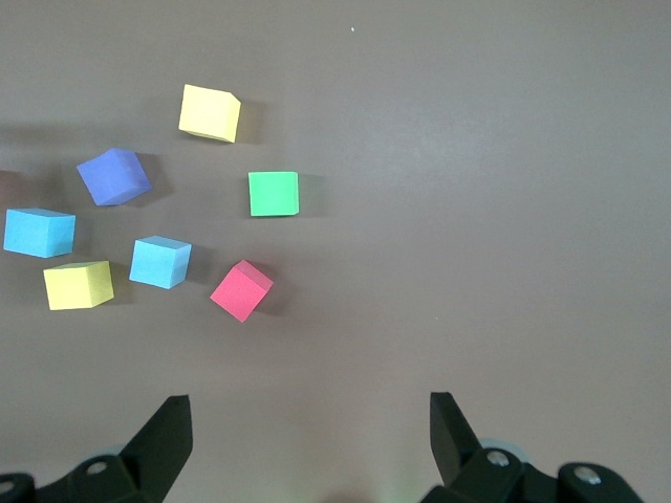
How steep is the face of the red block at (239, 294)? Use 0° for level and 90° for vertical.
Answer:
1°.
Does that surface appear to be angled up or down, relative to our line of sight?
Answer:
Down.
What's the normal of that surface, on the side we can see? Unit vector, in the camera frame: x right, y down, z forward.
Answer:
(-0.04, 0.13, -0.99)
